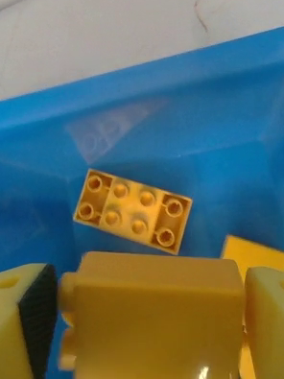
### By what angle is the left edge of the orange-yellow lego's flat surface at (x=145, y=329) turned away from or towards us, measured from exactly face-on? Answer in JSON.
{"direction": "away", "degrees": 6}

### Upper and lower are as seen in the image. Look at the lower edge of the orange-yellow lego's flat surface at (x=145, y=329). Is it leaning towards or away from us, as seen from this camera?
away

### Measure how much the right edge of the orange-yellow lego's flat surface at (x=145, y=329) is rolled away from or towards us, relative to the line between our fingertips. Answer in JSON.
{"direction": "towards", "degrees": 4}

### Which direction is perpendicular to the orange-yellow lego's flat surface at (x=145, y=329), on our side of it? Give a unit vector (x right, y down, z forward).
[-0.09, 0.27, -0.96]

